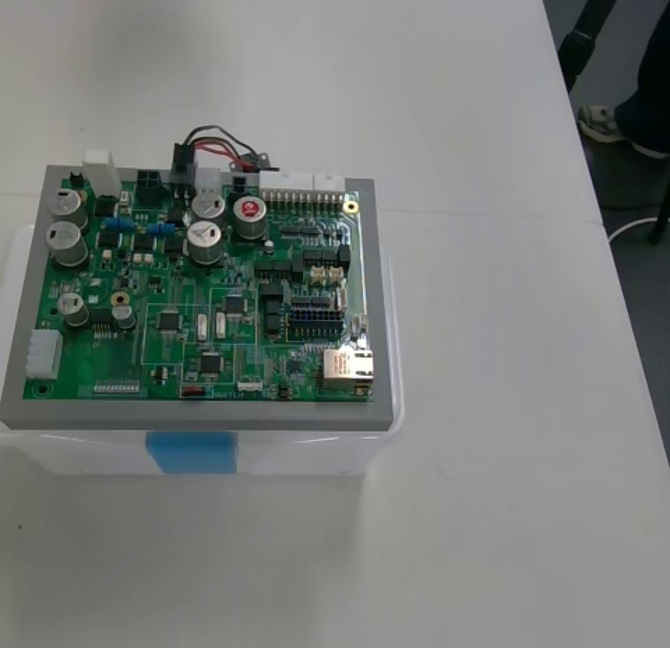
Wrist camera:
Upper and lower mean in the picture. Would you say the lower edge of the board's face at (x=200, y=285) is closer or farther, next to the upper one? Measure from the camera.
closer
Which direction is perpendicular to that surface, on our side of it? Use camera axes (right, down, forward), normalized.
(0.09, -0.53, -0.84)
